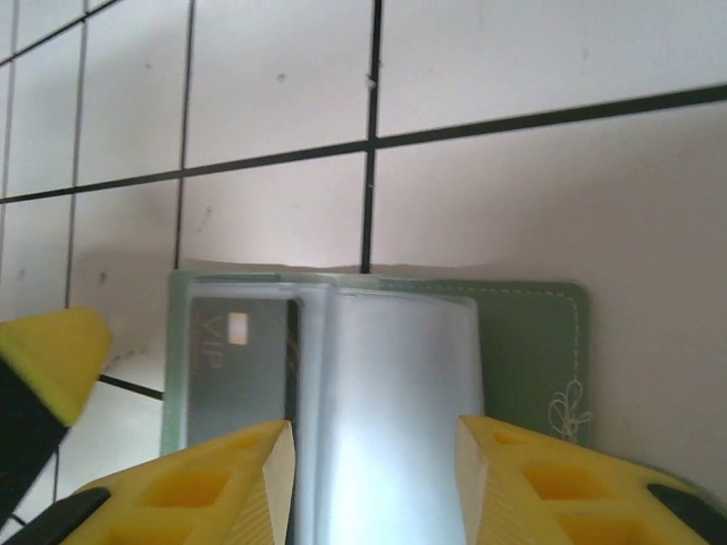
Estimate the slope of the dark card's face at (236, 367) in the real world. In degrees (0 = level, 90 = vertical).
2 degrees
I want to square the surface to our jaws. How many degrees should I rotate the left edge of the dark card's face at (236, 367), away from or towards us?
Turn it 31 degrees towards us
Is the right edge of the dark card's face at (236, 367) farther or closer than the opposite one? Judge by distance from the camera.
Closer
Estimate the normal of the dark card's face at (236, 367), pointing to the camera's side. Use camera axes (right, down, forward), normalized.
(-0.53, -0.03, -0.85)
